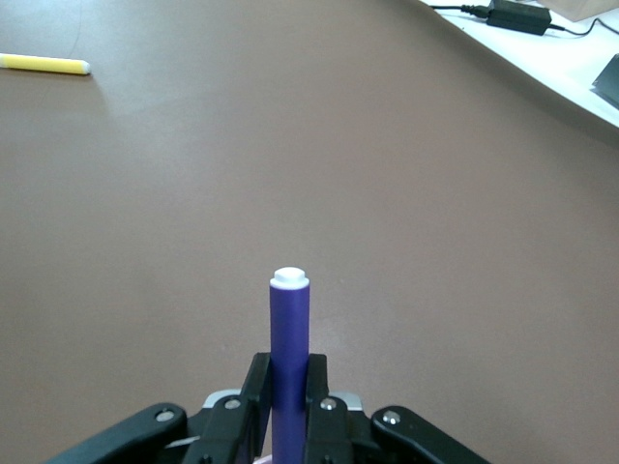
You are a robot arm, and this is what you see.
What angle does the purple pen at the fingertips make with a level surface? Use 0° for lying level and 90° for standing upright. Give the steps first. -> Ends: upper 290,268; lower 287,463
Axis, lower to upper (right, down, forward): [0.03, -0.98, -0.18]
Up: [0.08, -0.57, -0.82]
Result: 45 deg
